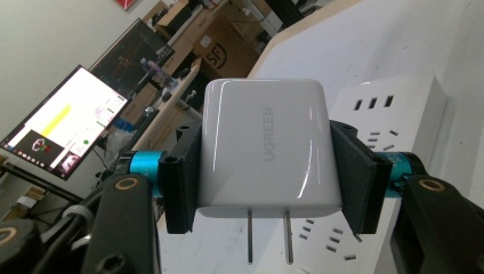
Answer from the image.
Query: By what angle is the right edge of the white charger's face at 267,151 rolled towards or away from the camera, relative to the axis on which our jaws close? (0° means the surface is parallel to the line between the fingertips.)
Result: Towards the camera by 3 degrees.
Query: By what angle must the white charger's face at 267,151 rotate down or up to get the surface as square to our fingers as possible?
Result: Turn it down by 43 degrees.
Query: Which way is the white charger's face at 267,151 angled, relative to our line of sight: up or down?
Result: Up.
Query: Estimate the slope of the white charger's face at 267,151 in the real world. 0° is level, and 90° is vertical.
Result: 48 degrees.
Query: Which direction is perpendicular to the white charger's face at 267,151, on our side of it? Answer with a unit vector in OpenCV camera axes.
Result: (-0.05, -0.41, -0.91)
